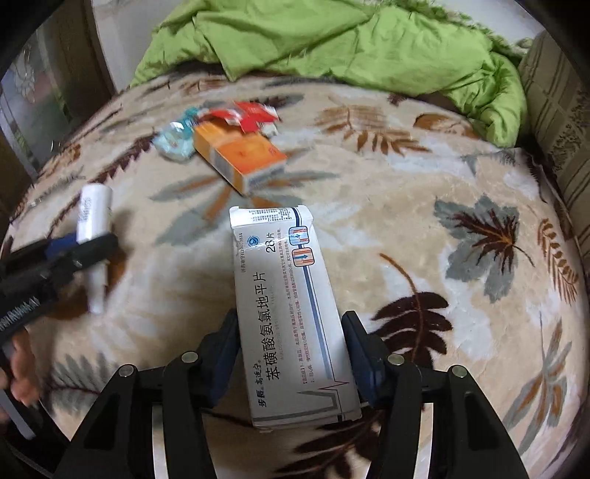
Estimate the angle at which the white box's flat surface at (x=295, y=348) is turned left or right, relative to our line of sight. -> right by 1°
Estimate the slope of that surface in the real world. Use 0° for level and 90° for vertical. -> 2°
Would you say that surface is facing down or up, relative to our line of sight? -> up
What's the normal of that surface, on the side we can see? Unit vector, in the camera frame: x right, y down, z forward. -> [0.01, -0.59, -0.81]
